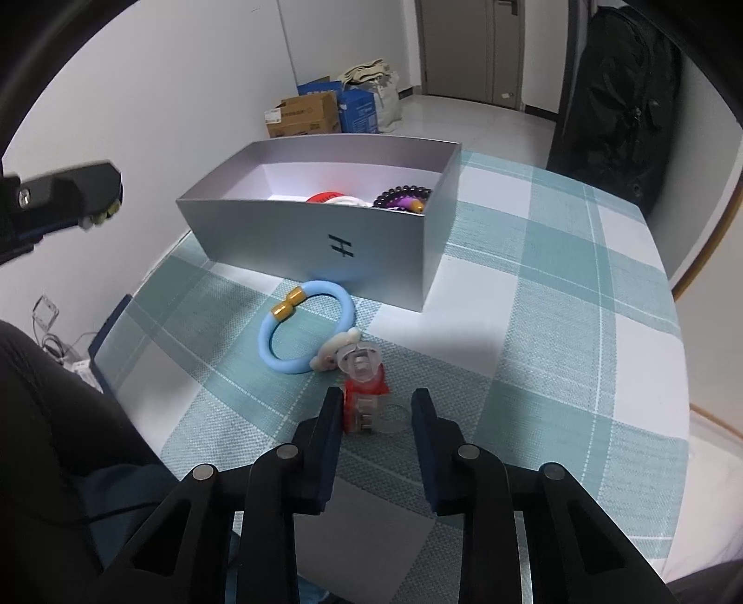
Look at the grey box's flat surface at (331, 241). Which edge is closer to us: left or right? right
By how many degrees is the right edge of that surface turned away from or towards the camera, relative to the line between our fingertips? towards by 21°
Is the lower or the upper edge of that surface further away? lower
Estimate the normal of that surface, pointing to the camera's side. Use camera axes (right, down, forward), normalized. [-0.38, 0.74, -0.55]
